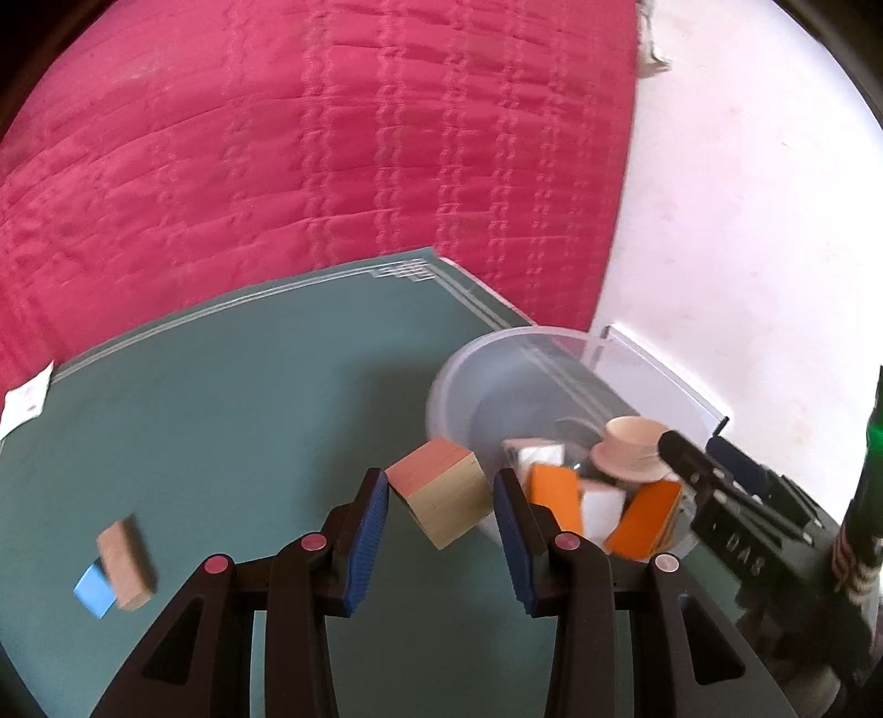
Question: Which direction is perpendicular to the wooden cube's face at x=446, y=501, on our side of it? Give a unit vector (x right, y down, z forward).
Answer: [0.38, 0.10, -0.92]

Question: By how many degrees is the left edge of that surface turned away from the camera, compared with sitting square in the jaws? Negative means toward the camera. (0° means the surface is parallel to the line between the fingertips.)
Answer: -22

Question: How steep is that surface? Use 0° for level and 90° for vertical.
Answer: 59°.

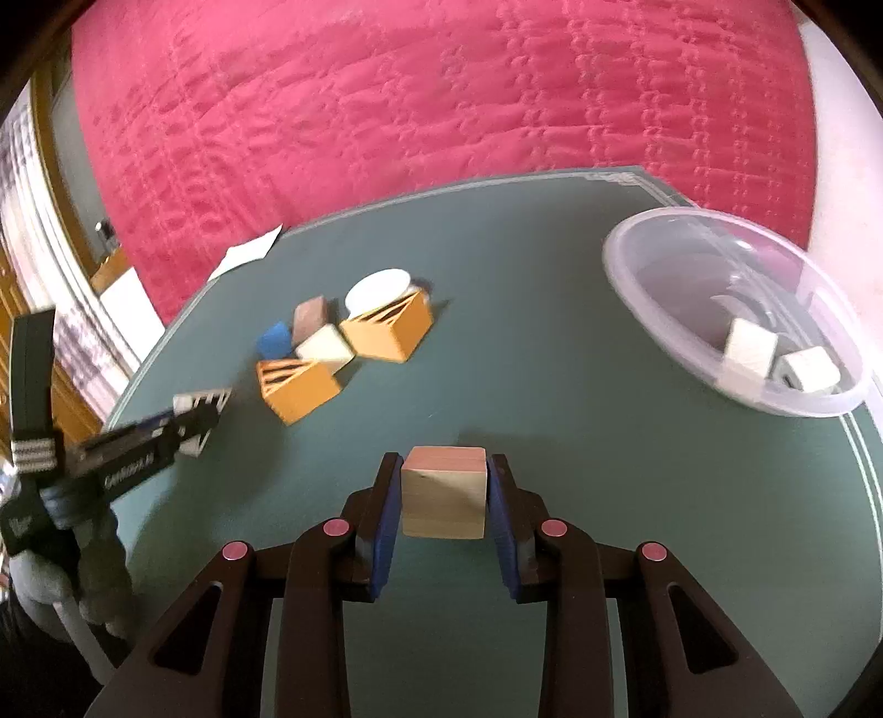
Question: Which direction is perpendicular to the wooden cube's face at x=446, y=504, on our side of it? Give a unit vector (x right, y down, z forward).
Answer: [-0.15, 0.25, -0.96]

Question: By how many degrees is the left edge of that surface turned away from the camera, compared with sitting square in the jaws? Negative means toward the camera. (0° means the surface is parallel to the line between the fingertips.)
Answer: 8

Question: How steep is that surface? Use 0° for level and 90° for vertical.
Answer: 59°.

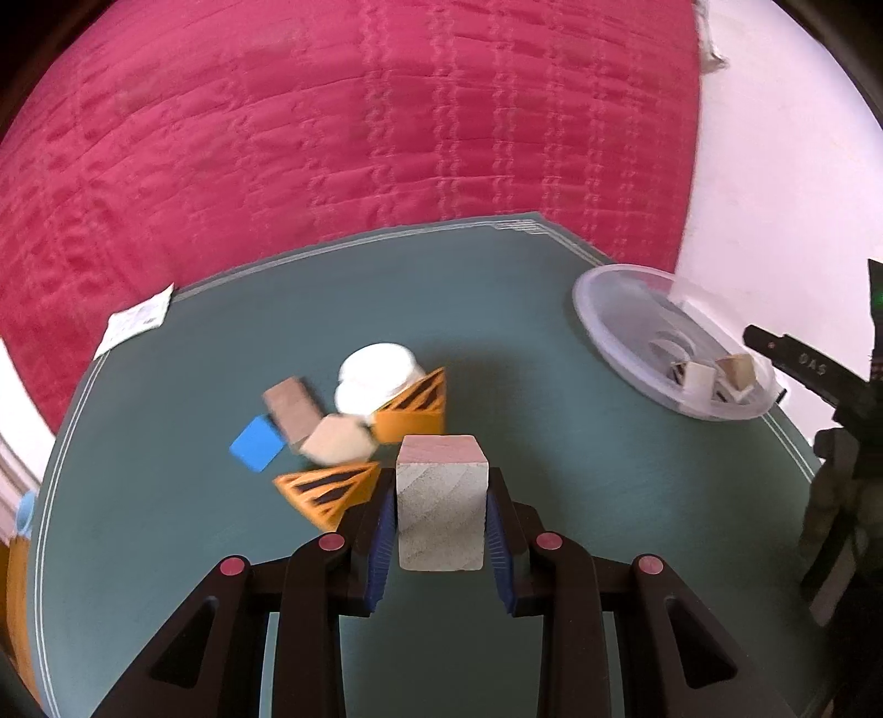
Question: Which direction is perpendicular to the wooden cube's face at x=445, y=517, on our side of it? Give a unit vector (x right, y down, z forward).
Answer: [-0.01, 0.06, -1.00]

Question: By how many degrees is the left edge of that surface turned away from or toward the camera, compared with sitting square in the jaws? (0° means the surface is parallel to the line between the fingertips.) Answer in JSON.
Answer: {"direction": "away", "degrees": 1}

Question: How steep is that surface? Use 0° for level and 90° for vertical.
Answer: 52°.

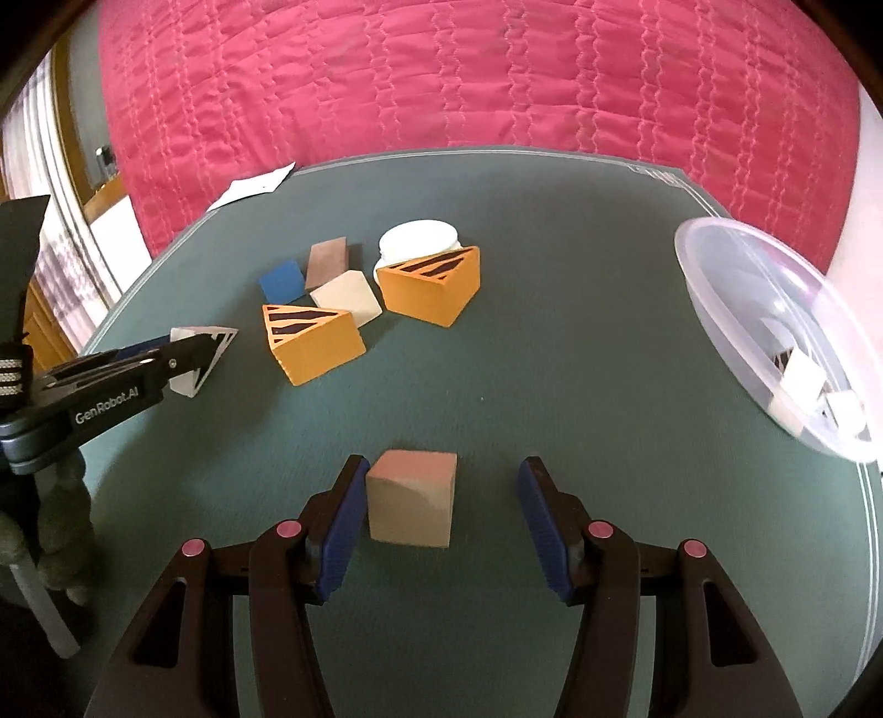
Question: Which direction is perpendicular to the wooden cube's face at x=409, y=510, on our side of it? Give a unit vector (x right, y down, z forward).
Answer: [-0.12, 0.08, -0.99]

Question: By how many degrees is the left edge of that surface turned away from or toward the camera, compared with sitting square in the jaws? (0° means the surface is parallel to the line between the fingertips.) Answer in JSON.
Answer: {"direction": "away", "degrees": 7}

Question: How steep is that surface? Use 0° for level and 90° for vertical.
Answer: 46°.

